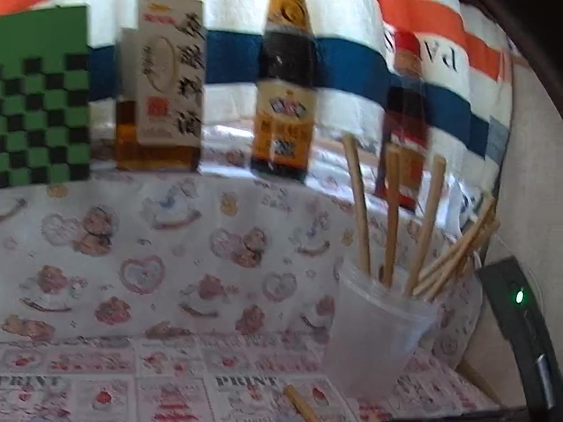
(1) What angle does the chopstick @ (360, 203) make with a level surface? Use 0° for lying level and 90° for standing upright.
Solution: 54 deg.
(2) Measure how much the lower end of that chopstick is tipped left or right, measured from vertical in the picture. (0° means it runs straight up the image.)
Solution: 8 deg right.
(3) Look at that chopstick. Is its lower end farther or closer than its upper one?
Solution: Farther.
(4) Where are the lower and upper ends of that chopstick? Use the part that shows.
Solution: (365, 275) and (346, 133)
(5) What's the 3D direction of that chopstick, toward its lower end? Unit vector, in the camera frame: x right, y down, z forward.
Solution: (0.22, 0.79, 0.57)
